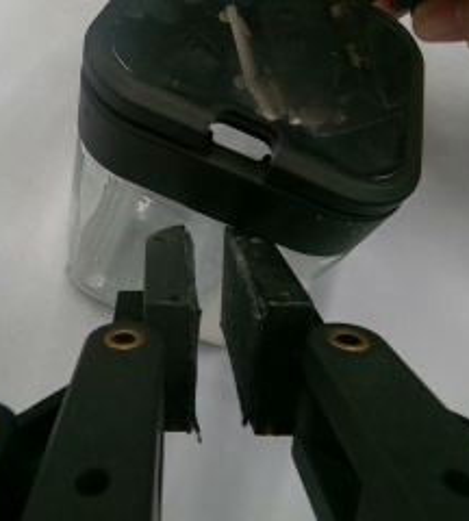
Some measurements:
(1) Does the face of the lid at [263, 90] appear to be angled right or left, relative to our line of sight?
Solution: Right
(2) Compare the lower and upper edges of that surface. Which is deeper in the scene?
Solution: The upper edge
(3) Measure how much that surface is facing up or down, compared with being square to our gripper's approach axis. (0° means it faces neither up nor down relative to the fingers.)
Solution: Up by 42°
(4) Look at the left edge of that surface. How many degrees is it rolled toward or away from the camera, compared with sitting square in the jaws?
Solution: Toward the camera by 13°
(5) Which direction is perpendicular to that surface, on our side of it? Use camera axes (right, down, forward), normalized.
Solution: x=0.36, y=-0.40, z=-0.84
